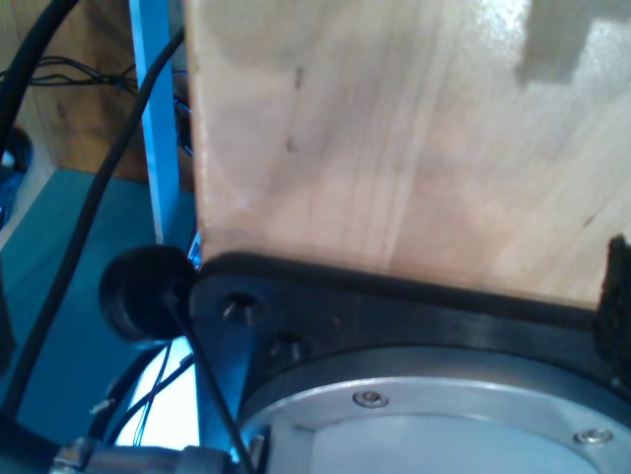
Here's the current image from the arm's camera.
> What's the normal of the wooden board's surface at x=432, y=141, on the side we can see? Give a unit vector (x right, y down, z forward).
(-0.11, 0.70, -0.71)
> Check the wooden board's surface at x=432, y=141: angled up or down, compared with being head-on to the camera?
down
